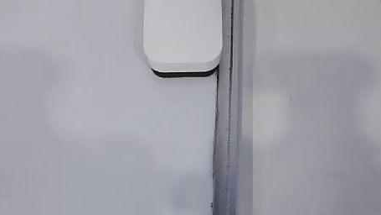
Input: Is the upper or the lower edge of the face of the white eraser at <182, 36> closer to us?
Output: the lower edge
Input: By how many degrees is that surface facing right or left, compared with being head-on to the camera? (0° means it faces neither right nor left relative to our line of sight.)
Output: left by 7 degrees
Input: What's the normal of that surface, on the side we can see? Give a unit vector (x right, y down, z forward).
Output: [-0.08, -0.52, -0.85]
